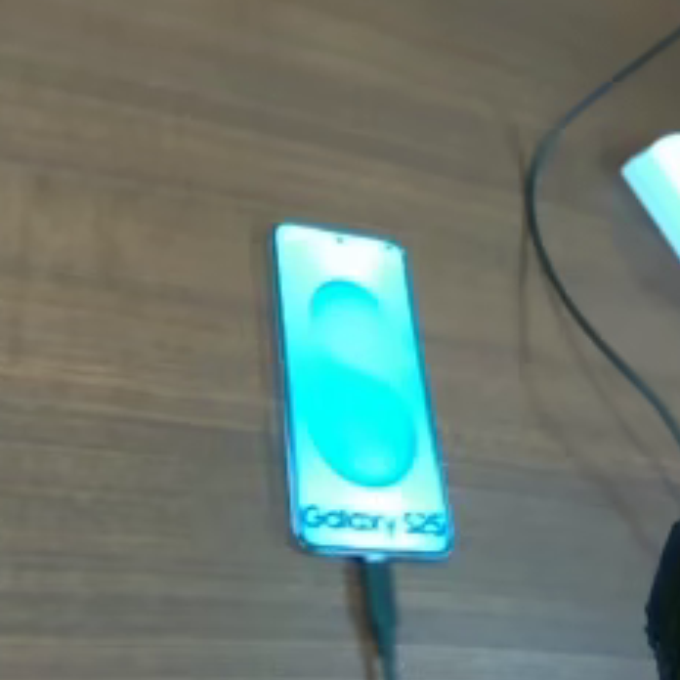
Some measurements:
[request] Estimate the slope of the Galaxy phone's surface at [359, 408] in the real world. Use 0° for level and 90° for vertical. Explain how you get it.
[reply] Normal (right, down, forward): x=0.46, y=-0.40, z=-0.79
Up: x=0.50, y=-0.40, z=-0.77
Result: 3°.
